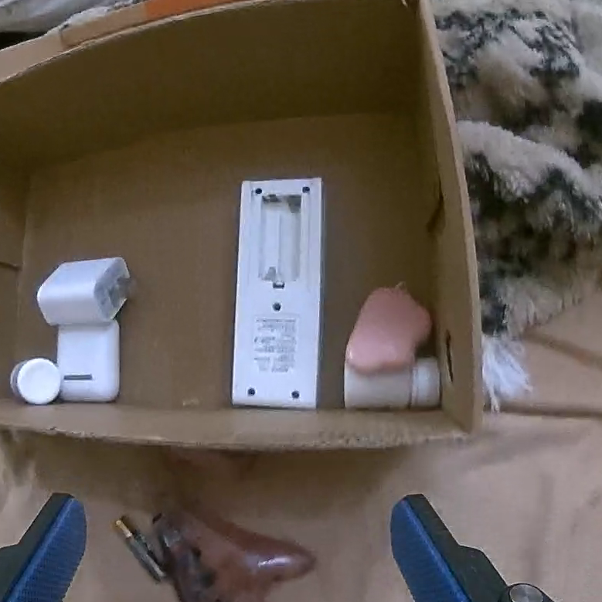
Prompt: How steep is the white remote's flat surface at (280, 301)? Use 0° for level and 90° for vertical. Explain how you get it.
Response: Normal (right, down, forward): x=-0.15, y=-0.16, z=-0.98
Up: x=-0.16, y=-0.47, z=-0.87
Result: 19 degrees.

